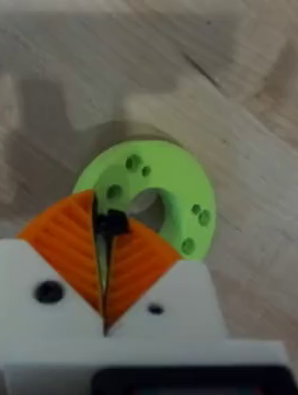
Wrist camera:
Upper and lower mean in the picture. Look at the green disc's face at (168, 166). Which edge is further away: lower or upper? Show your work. Normal (right, down, forward): x=0.31, y=0.31, z=-0.90
Result: The lower edge
